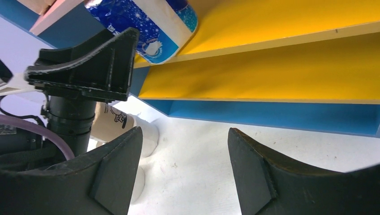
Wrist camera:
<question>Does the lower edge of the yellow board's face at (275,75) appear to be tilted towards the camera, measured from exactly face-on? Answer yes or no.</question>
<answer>Yes</answer>
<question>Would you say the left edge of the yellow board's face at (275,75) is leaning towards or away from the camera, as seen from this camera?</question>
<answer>Away</answer>
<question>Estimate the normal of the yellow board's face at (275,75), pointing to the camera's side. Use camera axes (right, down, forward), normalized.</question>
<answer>(-0.57, -0.41, -0.71)</answer>
